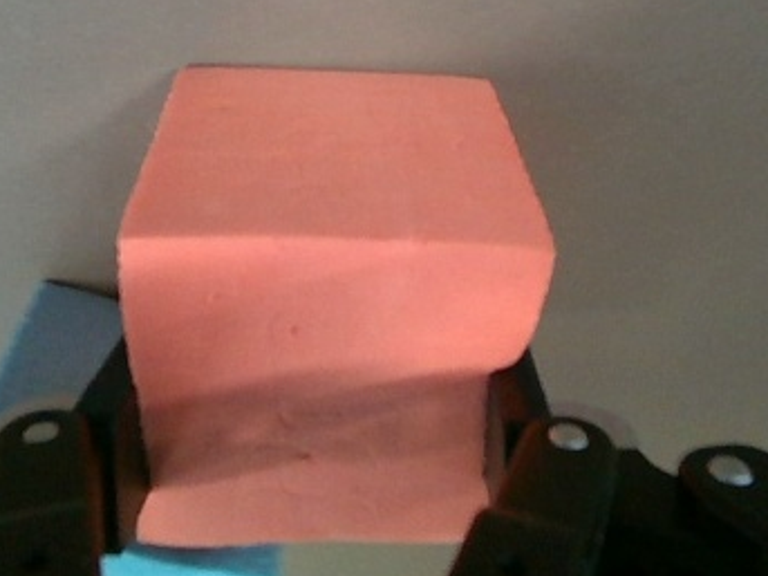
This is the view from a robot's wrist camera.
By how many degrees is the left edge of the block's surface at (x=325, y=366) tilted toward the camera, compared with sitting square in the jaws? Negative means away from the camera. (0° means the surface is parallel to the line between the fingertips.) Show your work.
Normal (right, down, forward): (0.11, 0.59, -0.80)
Line between the fingertips: (1.00, -0.02, -0.01)
Result: 6
